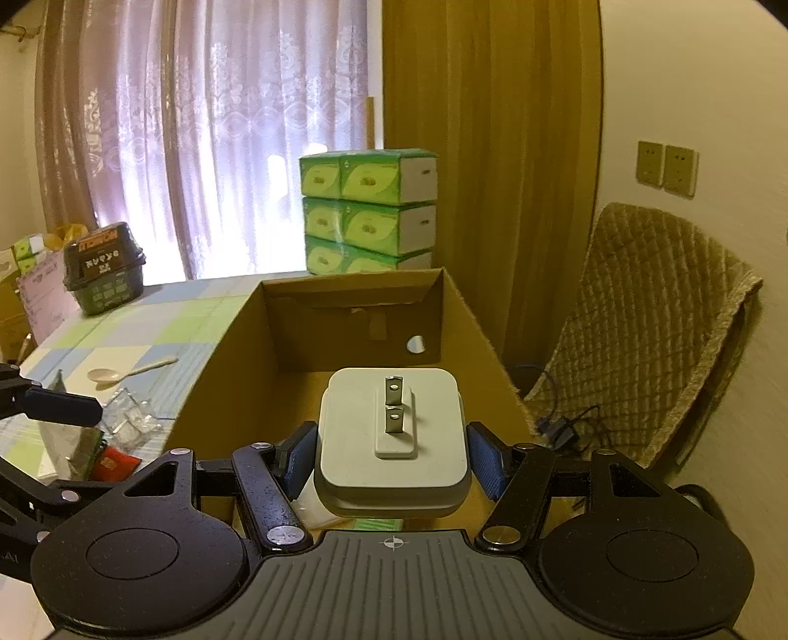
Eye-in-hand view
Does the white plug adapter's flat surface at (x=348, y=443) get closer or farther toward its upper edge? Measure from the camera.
Farther.
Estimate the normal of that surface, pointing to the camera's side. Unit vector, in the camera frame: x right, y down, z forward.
x=0.03, y=-0.73, z=-0.69
